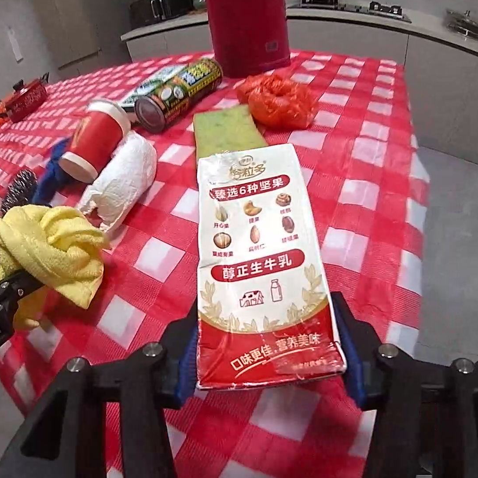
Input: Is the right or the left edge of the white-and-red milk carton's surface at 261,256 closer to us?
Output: right
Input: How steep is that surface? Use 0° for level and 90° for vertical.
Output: 8 degrees
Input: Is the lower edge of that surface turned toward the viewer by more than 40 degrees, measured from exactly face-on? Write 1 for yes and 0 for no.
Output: 0
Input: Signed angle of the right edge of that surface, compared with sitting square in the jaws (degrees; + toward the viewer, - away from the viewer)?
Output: 7
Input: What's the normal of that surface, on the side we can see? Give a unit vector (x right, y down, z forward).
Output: x=-0.21, y=-0.45, z=-0.87
